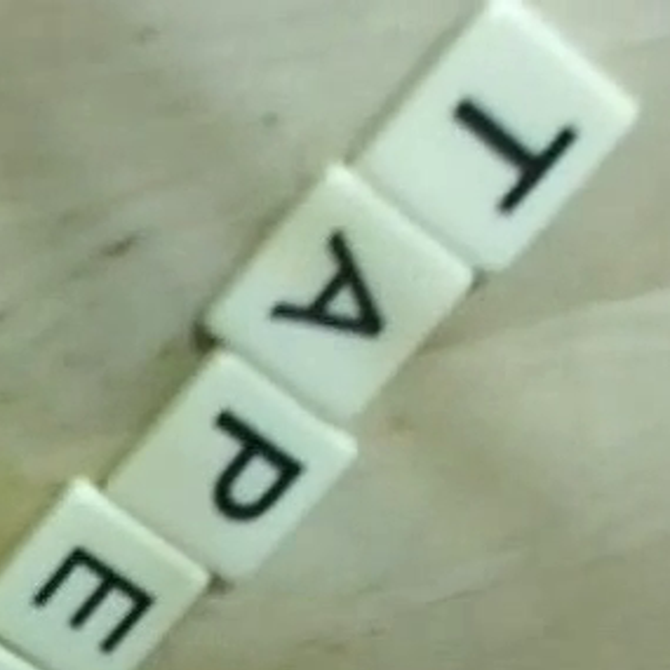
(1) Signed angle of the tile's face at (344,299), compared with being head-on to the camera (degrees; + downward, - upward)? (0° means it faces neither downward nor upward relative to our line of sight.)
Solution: 12
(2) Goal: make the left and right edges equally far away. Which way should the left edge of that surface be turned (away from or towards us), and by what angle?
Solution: turn it 16° away from us
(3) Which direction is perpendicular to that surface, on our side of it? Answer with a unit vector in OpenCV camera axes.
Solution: (0.27, 0.21, -0.94)
